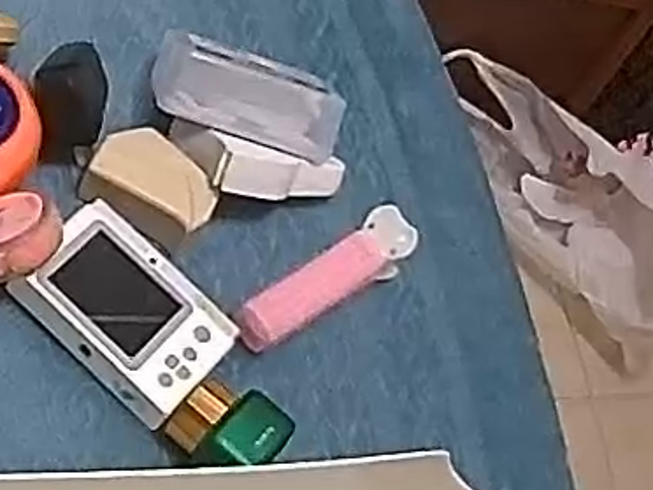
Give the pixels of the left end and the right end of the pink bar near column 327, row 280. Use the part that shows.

column 240, row 337 and column 412, row 223

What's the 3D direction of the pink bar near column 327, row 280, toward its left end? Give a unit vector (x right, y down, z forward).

(-0.68, 0.42, -0.61)

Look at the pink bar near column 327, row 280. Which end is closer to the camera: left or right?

left

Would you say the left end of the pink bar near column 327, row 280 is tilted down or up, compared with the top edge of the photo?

down

